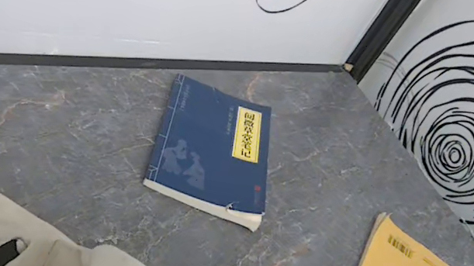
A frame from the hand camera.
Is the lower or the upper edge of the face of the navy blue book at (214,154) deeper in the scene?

Upper.

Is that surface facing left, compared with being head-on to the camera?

Nope.

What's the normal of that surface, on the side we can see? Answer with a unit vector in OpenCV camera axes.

(0.35, -0.71, -0.62)

